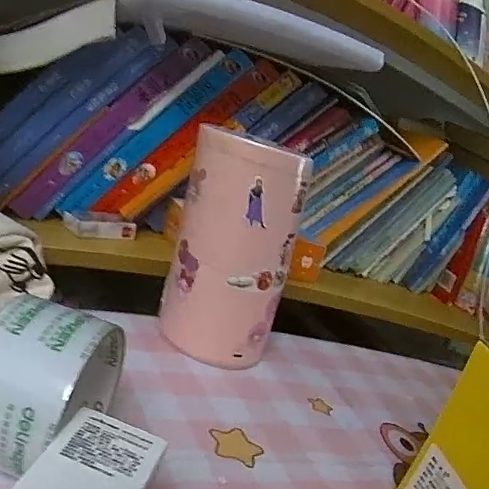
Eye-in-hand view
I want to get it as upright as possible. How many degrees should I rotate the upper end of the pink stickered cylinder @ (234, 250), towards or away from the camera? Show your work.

Ends: upper (259, 139); lower (202, 361)
Axis, lower to upper (right, down, forward): [0.29, -0.93, -0.22]
Up: [0.29, -0.92, -0.25]
Result: turn it towards the camera by 2°

